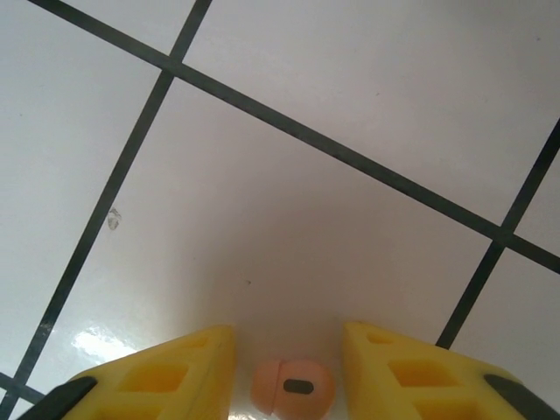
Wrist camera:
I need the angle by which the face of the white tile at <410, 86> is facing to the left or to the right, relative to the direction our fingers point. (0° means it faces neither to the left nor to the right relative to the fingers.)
Left by 1 deg.
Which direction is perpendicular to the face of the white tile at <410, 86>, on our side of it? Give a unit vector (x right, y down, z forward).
[-0.03, 0.03, -1.00]
